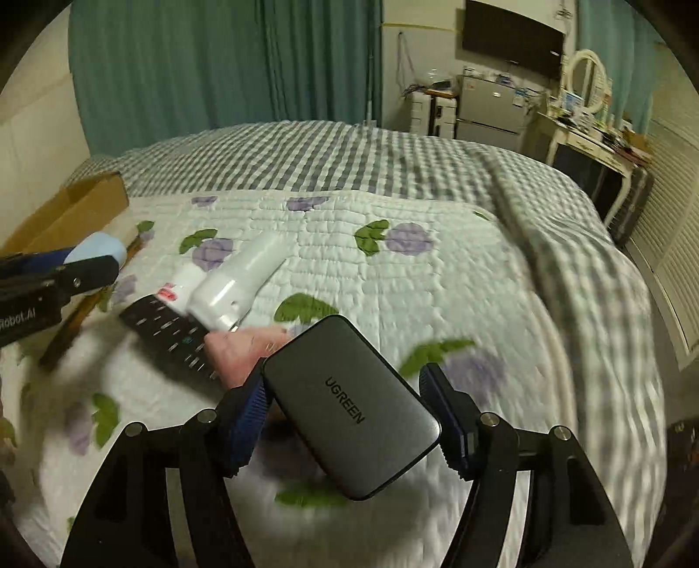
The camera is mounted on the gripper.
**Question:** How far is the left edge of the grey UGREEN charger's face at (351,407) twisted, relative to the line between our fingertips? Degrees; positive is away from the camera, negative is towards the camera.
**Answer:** 11

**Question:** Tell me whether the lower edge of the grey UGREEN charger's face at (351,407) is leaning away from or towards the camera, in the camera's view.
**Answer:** towards the camera

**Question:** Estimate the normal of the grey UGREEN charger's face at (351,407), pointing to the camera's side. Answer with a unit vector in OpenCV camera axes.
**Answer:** (-0.18, -0.58, -0.79)

